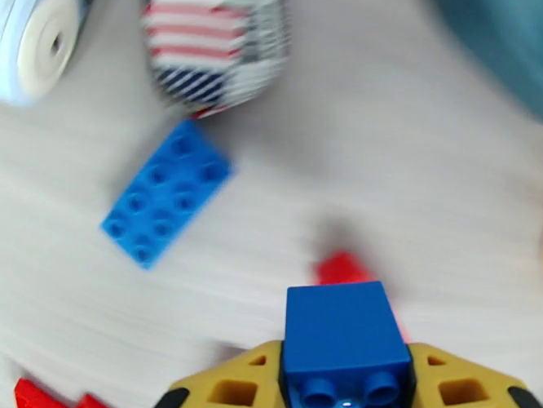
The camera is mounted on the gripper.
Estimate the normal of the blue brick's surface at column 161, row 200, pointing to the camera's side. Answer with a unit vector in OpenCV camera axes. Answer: (0.16, 0.22, -0.96)
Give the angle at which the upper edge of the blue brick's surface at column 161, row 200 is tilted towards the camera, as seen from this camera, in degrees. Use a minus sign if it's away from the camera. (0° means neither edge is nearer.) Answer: 12
